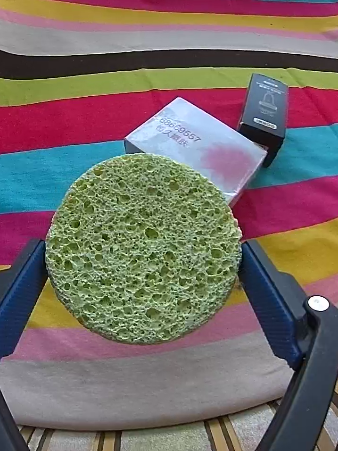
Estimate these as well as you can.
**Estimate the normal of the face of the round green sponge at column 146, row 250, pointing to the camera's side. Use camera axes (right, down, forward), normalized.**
(0.12, -0.29, -0.95)

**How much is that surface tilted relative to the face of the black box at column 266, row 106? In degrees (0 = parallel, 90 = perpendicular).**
8°

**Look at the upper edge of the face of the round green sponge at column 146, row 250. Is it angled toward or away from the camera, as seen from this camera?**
away

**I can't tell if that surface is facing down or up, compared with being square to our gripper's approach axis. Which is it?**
up

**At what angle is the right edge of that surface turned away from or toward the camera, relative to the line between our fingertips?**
1° away

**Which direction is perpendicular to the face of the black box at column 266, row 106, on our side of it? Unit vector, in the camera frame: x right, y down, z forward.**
(0.10, -0.43, -0.90)

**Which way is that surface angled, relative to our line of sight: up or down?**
up

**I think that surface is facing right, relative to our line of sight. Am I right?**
yep

